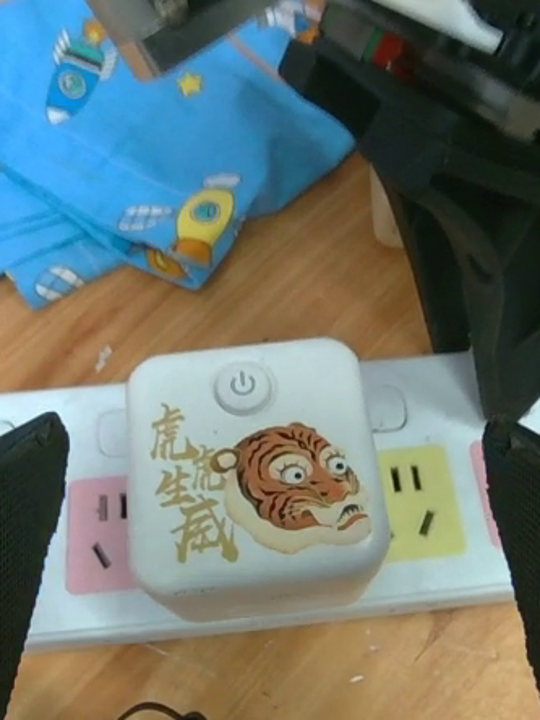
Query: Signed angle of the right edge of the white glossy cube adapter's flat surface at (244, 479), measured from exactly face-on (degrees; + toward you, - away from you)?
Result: 3
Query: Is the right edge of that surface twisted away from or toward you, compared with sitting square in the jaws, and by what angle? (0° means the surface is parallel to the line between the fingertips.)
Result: 1 degree toward.
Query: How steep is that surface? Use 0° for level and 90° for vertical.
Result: 1 degree.
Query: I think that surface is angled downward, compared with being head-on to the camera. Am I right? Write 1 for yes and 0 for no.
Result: 0
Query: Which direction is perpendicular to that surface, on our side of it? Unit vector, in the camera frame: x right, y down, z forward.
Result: [-0.02, -0.43, -0.90]
